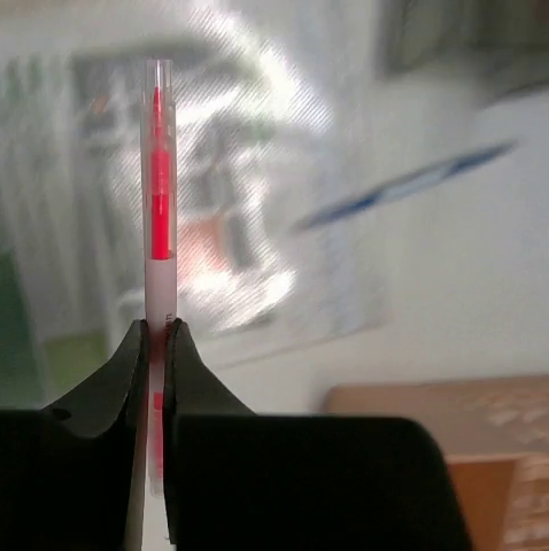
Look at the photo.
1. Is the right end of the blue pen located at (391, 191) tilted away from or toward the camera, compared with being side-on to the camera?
Away from the camera.
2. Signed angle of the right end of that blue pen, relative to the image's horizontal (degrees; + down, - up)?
-21
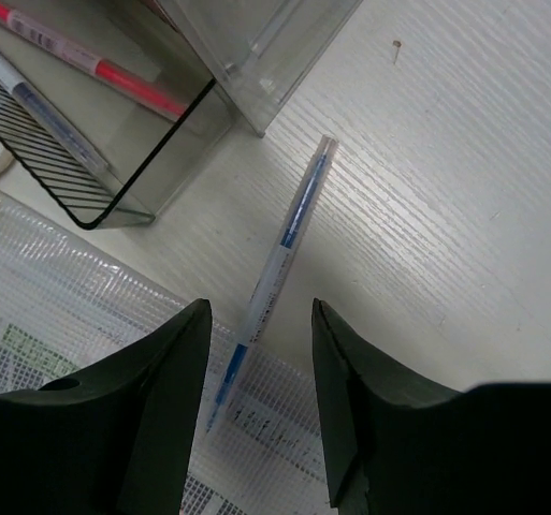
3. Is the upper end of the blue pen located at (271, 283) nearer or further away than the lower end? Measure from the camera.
Nearer.
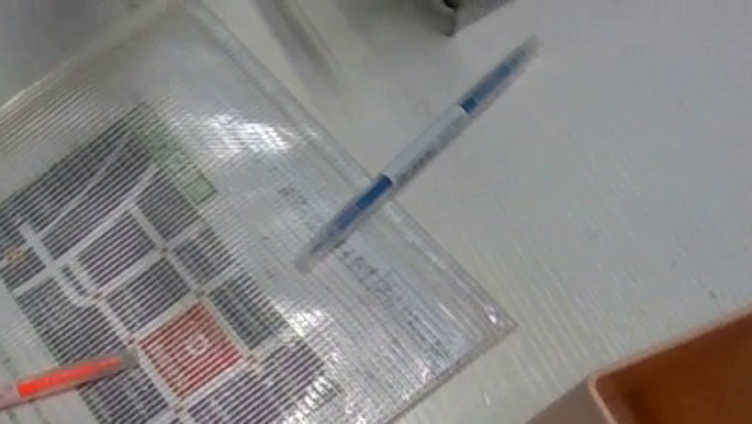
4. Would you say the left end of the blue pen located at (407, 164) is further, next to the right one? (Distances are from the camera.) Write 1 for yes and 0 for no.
0
